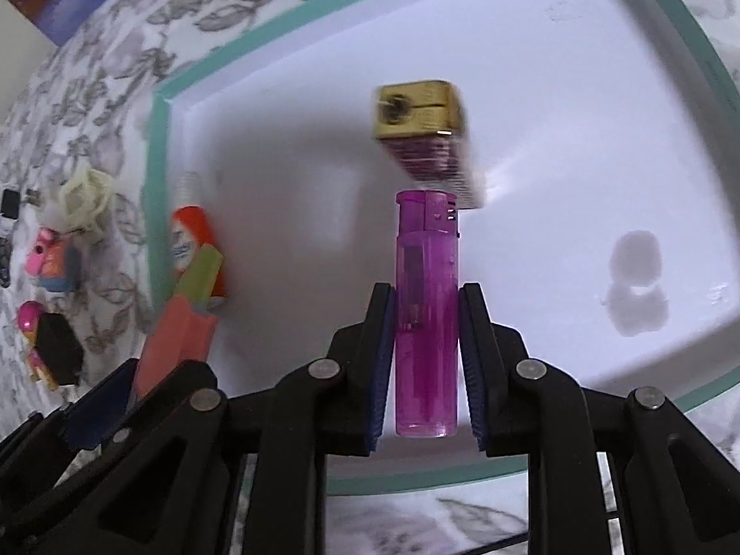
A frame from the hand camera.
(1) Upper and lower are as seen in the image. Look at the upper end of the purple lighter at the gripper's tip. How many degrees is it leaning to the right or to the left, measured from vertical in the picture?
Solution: 1° to the right
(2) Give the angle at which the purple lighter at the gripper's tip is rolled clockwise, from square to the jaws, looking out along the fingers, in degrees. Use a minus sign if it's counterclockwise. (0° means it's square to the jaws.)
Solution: 1
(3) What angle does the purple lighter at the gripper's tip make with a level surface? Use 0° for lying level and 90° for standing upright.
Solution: 0°
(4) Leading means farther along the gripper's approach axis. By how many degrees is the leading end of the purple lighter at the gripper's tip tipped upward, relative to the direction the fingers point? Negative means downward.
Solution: 60
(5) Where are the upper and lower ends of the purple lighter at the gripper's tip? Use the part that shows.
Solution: [428, 191] and [425, 437]
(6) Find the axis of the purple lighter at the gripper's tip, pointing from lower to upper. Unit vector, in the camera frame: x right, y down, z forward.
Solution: (0.03, -1.00, 0.05)
